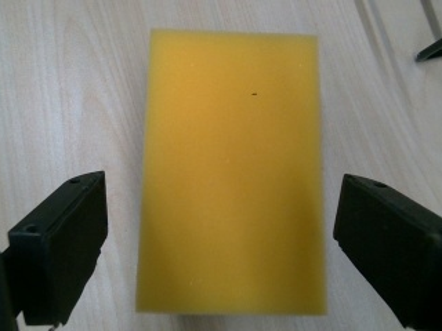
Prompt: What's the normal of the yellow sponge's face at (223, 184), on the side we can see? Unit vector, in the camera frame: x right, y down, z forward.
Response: x=0.11, y=-0.13, z=-0.98

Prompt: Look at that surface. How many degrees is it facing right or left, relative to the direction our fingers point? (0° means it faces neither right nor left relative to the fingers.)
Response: Right by 1 deg

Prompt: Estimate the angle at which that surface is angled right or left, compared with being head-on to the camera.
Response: Right by 7 deg

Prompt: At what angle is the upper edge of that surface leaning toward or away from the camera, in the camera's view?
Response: Away from the camera by 4 deg

